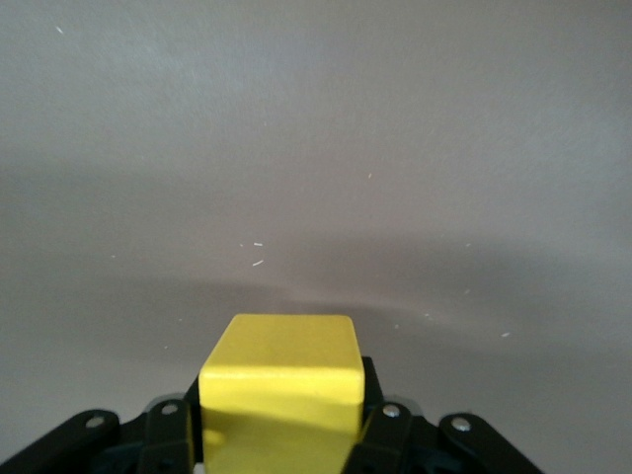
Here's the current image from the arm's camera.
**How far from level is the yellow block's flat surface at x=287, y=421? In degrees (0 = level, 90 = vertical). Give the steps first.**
Normal (right, down, forward): (0.00, 0.12, -0.99)
Up: (-0.04, 0.18, -0.98)
Result: 4 degrees

